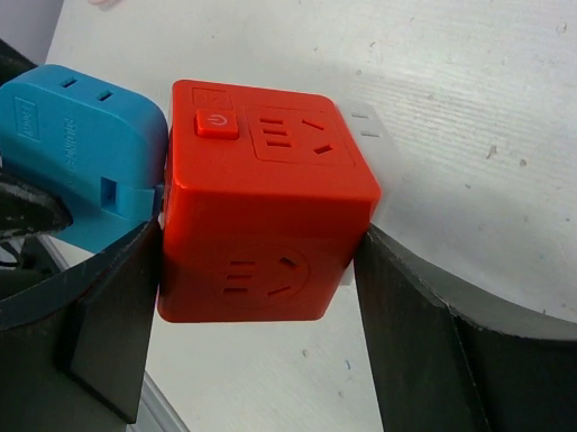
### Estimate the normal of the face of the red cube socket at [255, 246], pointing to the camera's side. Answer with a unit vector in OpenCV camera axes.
(0.19, 0.66, -0.72)

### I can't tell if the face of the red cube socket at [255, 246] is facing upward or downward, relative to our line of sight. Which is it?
Down

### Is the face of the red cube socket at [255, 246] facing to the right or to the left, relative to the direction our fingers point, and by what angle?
Right by 9 degrees

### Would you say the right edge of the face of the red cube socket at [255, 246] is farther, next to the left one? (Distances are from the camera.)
Yes

